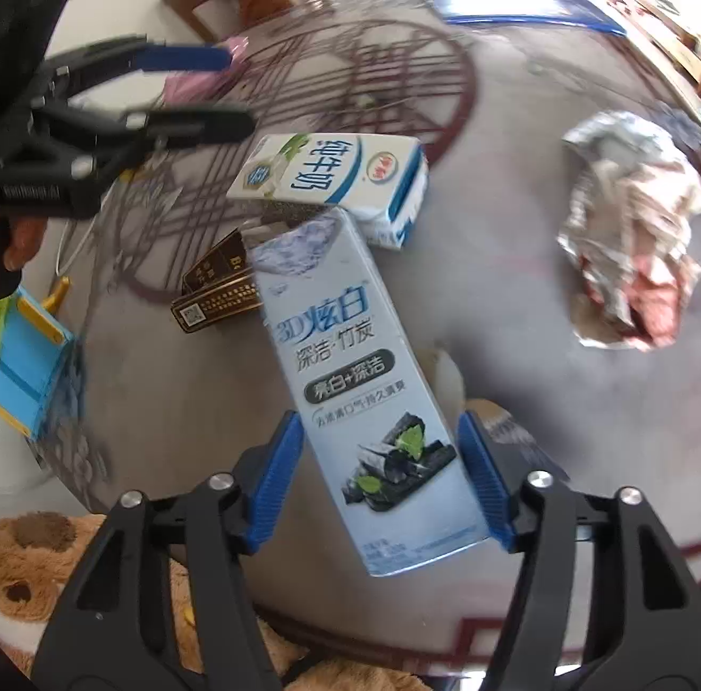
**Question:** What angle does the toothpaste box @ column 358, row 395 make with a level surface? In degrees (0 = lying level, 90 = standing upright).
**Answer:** 3°.

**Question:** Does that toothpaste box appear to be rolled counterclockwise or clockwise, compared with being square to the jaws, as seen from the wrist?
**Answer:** CCW.

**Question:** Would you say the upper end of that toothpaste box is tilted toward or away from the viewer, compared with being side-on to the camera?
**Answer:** Away.

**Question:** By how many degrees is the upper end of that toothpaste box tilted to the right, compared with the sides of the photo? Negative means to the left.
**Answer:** -21

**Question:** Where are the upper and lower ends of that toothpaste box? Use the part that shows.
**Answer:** column 295, row 221 and column 430, row 563

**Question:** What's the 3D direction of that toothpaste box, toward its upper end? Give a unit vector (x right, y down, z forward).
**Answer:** (-0.35, -0.89, 0.29)

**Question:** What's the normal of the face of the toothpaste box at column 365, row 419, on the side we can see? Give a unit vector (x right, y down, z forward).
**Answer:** (-0.27, -0.20, -0.94)

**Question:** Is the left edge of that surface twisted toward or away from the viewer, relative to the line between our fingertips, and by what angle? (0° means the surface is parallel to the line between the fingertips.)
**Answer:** Away by 10°.

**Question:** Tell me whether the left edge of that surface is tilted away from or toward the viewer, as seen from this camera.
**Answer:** Away.

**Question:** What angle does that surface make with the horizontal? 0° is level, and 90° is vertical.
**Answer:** 4°.

